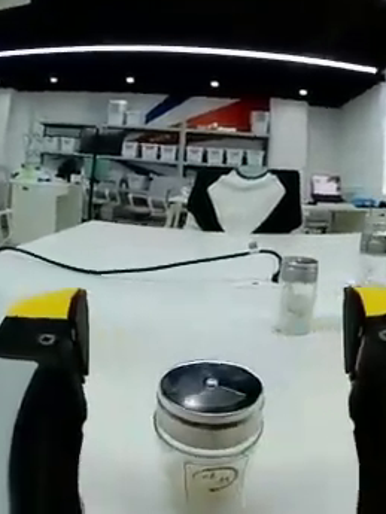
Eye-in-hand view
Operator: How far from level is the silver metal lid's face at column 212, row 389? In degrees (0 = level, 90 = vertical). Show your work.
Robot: Normal (right, down, forward): (0.07, -0.96, -0.28)
Up: (0.06, -0.97, -0.24)
Result: 2°
